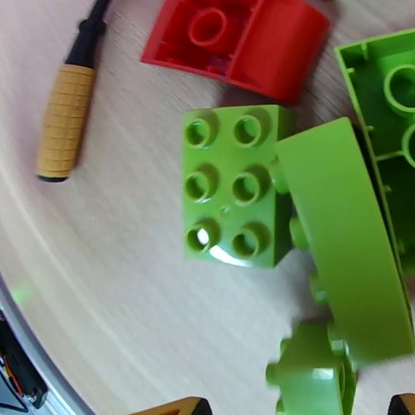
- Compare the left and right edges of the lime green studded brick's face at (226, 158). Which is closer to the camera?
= Right
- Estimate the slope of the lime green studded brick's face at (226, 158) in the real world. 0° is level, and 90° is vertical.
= 1 degree
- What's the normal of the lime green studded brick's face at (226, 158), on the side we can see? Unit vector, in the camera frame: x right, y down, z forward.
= x=-0.49, y=0.15, z=-0.86
